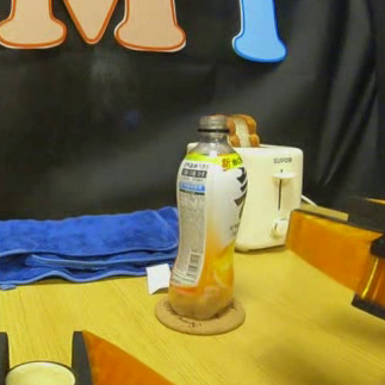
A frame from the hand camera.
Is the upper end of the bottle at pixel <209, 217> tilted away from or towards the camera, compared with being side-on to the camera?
towards
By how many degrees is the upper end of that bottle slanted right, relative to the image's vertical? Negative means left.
4
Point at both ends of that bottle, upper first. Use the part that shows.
<210, 115> and <197, 320>
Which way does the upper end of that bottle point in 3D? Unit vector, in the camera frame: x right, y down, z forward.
[0.03, -0.99, -0.12]
